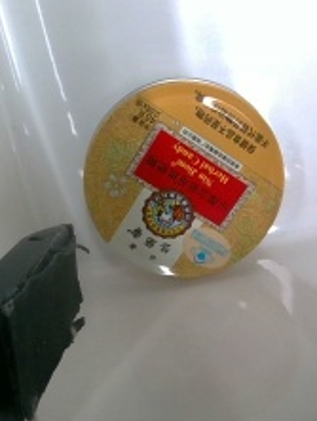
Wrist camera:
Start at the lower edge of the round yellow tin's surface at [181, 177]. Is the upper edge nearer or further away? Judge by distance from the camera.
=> nearer
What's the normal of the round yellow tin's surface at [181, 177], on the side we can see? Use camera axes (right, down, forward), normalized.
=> [-0.01, 0.31, -0.95]
